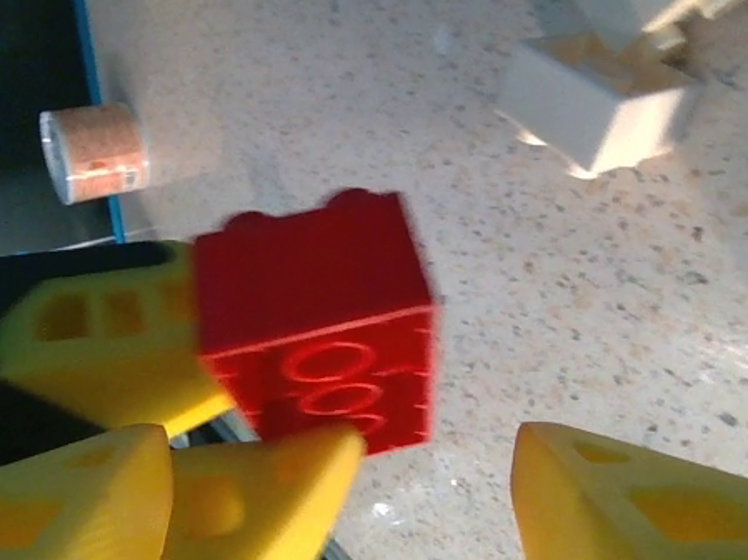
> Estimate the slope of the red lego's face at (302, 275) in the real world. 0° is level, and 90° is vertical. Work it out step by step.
Normal (right, down, forward): [-0.08, -0.47, -0.88]
Up: [-0.80, 0.27, -0.54]
Result: 66°.
